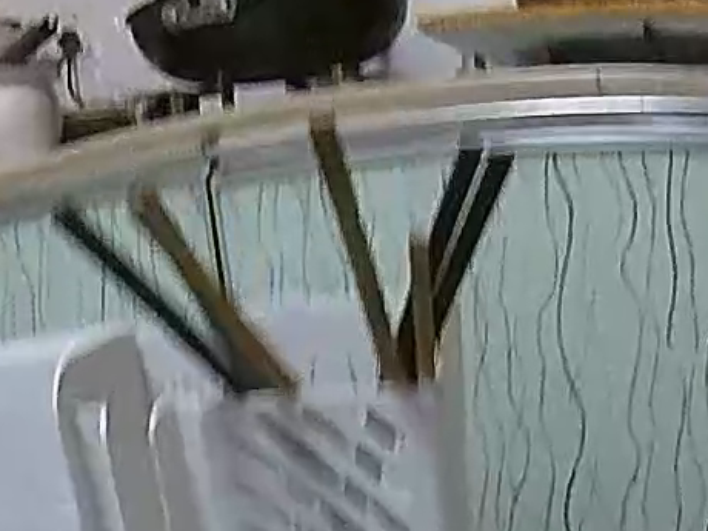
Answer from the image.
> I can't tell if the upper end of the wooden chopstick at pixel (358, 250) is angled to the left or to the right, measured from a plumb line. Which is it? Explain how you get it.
Ends: upper (319, 117); lower (394, 384)
Axis, lower to upper (right, down, forward): [-0.22, -0.81, -0.55]
Up: [-0.09, -0.99, -0.07]
Result: Left.
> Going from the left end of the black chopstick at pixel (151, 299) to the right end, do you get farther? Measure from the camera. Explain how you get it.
Ends: right (247, 393); left (54, 208)
Axis, left to right (right, down, forward): [0.58, 0.73, 0.37]
Result: Yep.
